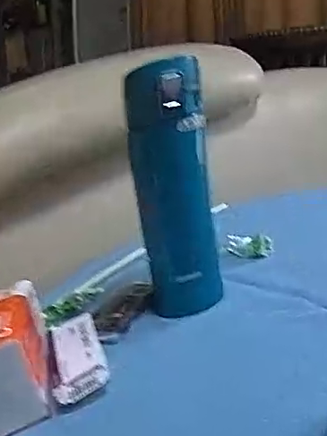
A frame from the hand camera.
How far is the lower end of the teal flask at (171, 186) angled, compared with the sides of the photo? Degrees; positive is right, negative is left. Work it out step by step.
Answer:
Ends: lower (190, 316); upper (162, 57)
Result: 6
